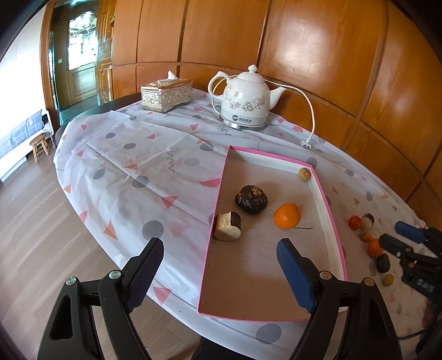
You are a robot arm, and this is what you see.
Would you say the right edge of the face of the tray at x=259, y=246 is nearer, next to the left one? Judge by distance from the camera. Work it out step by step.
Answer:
Normal (right, down, forward): [0.14, -0.74, -0.66]
Result: No.
